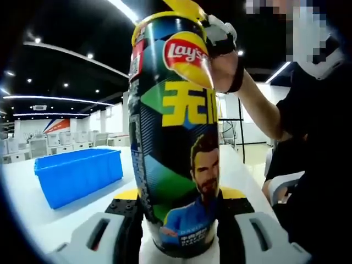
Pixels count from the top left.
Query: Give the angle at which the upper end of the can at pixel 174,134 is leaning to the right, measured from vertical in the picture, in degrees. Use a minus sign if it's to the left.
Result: -3
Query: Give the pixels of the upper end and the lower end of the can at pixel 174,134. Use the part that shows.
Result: 170,11 and 184,257
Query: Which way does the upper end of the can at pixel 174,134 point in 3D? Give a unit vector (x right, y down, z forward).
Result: [-0.05, -1.00, -0.01]
